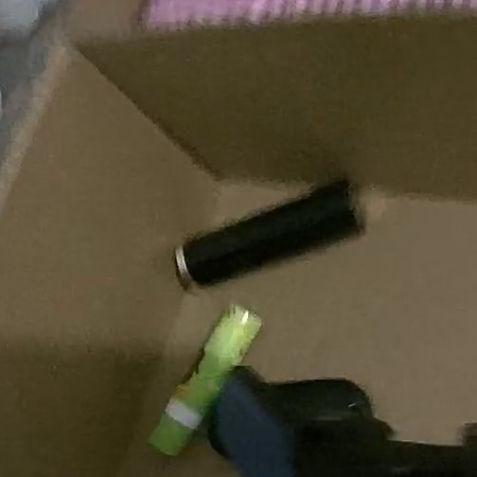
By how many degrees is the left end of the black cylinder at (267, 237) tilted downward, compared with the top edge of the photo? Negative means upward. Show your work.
Ends: left (177, 271); right (357, 203)
Result: 21
